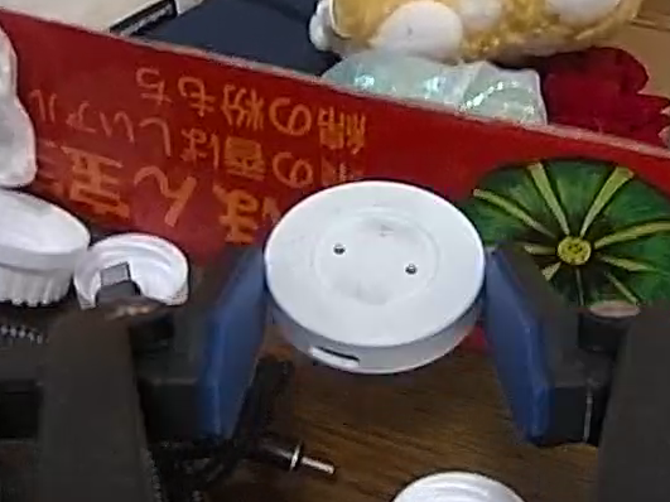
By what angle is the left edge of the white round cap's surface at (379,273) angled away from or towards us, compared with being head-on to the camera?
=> 1° away.
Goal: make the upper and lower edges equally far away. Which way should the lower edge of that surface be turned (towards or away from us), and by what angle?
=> Turn it 39° away from us.
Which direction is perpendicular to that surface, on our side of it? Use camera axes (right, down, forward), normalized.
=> (-0.05, -0.64, -0.77)
